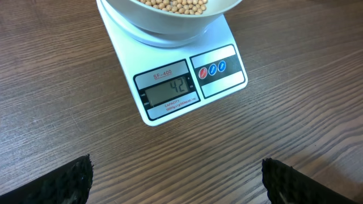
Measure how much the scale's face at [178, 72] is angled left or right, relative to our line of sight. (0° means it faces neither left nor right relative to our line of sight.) right by 17 degrees
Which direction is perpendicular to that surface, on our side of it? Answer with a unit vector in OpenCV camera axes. x=0.30, y=-0.04, z=-0.95
